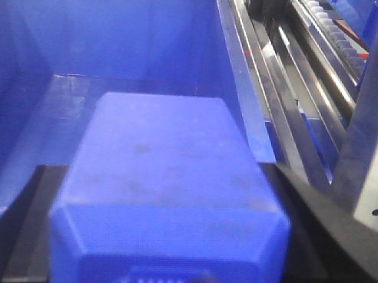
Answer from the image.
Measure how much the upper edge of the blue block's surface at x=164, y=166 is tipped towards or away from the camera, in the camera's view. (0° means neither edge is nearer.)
57° away from the camera
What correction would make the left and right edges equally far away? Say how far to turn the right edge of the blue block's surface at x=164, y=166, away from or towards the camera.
Turn it 7° towards the camera
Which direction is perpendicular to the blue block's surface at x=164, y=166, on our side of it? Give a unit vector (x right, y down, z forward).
[0.09, -0.87, -0.48]
